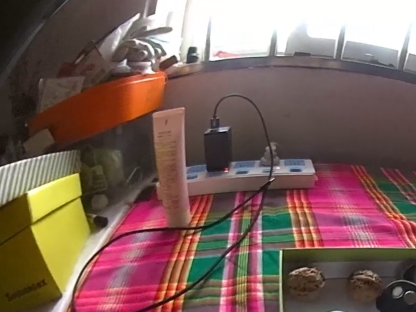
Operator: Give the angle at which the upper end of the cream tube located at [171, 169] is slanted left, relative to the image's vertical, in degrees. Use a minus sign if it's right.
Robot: 5
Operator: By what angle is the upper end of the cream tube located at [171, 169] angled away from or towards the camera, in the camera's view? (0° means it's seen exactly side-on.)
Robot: 11 degrees towards
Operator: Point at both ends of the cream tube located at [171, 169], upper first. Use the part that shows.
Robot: [169, 109] and [178, 228]
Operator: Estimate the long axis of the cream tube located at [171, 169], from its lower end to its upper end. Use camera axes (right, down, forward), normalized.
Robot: [-0.09, -0.98, -0.17]
